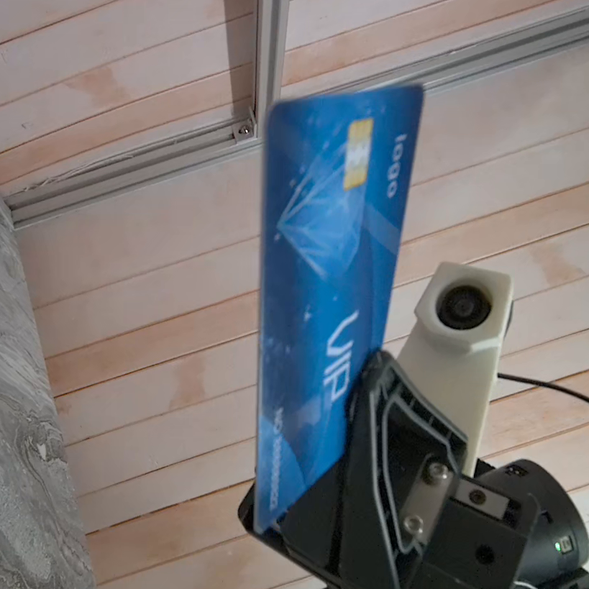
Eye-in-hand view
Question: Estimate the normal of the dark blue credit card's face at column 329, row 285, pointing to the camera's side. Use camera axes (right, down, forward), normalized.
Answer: [0.81, 0.24, -0.53]

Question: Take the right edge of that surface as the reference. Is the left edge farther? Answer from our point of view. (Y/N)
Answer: N

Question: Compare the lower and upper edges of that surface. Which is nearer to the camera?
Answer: The upper edge.

